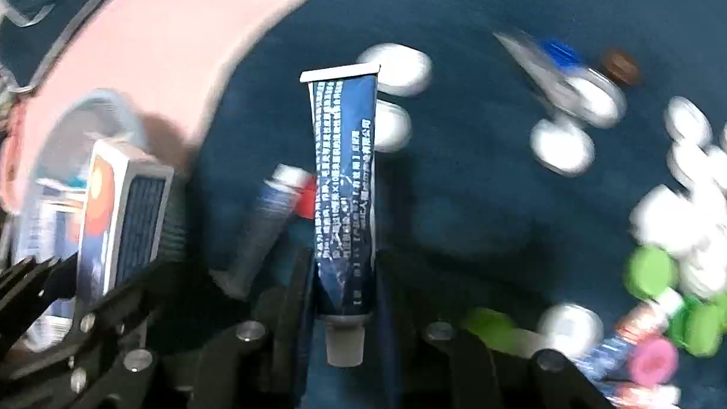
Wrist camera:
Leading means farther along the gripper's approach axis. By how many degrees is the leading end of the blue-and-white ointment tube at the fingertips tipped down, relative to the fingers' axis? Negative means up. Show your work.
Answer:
Ends: upper (343, 63); lower (347, 366)
Axis, lower to upper (right, down, forward): (-0.02, -1.00, 0.07)
Fingers: (-0.06, -0.31, 0.95)
Result: -68
